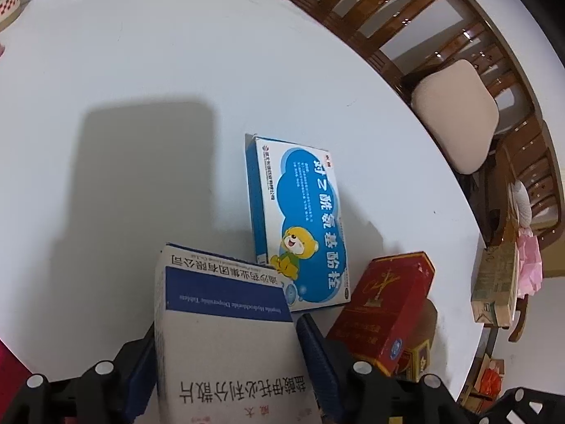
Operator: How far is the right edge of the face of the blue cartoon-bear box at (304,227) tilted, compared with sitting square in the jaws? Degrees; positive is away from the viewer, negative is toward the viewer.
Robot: 14
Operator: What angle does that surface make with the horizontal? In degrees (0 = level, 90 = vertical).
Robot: 3°.
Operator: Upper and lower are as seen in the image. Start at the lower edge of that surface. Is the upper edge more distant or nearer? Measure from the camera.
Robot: More distant.
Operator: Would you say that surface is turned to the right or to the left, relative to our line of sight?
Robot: Right.
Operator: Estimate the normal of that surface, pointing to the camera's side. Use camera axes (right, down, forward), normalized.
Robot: (0.42, -0.27, -0.87)
